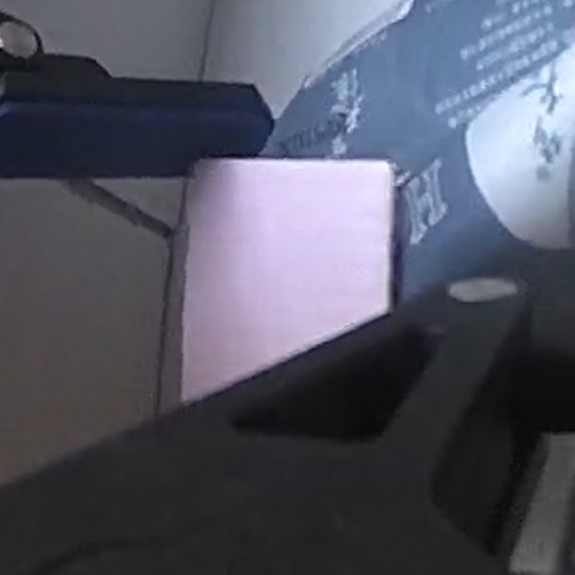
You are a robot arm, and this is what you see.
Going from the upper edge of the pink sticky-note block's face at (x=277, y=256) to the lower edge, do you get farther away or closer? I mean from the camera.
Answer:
Closer.
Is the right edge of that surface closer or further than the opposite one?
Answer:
Closer.
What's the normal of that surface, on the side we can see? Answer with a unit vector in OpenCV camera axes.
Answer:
x=-0.60, y=-0.15, z=-0.79
